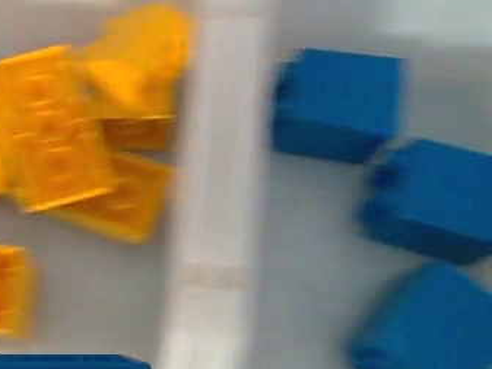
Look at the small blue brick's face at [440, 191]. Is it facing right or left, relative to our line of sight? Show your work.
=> Normal (right, down, forward): (0.13, -0.33, -0.93)
Result: right
